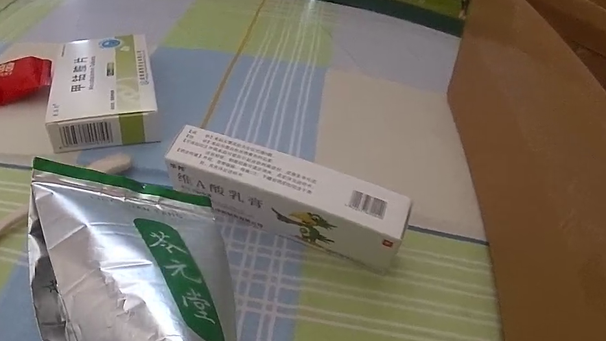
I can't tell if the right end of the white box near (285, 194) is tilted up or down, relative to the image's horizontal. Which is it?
down
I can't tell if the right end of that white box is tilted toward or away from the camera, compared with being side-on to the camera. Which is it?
toward
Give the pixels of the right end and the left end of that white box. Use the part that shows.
(401, 240) and (166, 153)
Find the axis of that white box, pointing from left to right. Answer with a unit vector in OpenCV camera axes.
(0.93, 0.32, -0.15)
